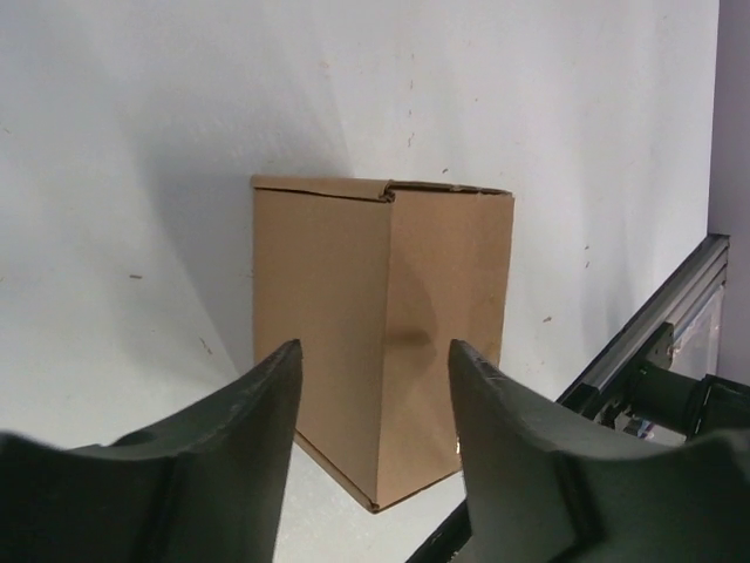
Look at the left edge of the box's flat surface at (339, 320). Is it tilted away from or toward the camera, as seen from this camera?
away

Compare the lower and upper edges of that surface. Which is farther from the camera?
lower

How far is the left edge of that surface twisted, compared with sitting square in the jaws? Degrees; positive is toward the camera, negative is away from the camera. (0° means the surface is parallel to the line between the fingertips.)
-51

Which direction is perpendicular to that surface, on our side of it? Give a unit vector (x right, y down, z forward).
x=-0.78, y=0.09, z=-0.62

